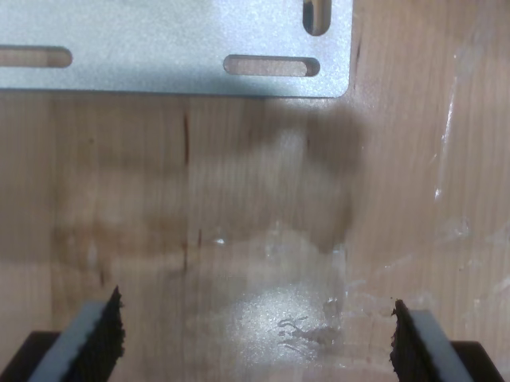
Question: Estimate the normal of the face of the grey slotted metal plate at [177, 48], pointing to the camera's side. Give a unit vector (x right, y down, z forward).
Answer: [0.14, 0.18, -0.97]

